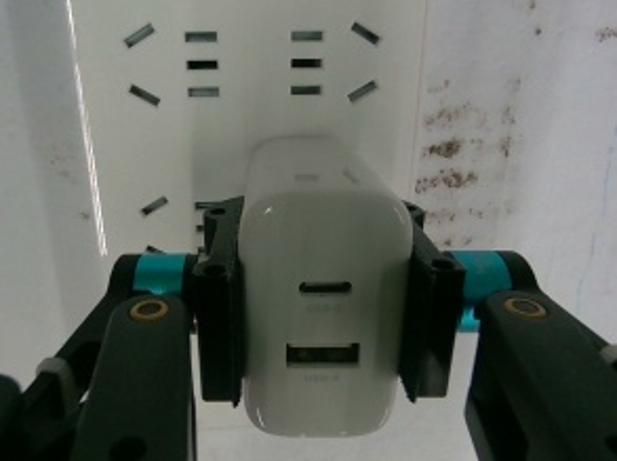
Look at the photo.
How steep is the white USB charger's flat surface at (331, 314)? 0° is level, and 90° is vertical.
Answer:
4 deg
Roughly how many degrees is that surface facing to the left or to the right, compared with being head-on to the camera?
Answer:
11 deg right
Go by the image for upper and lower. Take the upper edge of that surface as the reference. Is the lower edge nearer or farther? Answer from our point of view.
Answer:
farther
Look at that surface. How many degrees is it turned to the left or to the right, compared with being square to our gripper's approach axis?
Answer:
1 deg right
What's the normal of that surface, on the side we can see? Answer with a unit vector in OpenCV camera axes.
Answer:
x=0.12, y=0.32, z=-0.94
